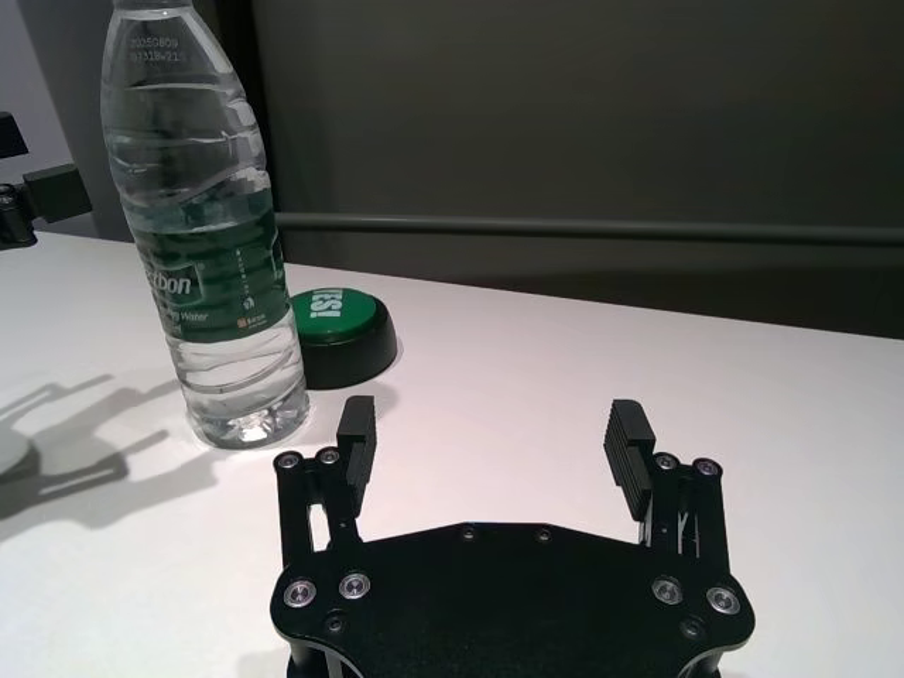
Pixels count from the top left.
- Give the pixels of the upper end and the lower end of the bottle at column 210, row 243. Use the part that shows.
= column 149, row 0 and column 261, row 444
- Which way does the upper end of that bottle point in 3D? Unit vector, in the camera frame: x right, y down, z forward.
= (-0.03, -0.88, -0.48)
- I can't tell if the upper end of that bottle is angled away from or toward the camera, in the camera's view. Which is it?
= Toward the camera
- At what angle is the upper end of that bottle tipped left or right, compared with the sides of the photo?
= 14 degrees left
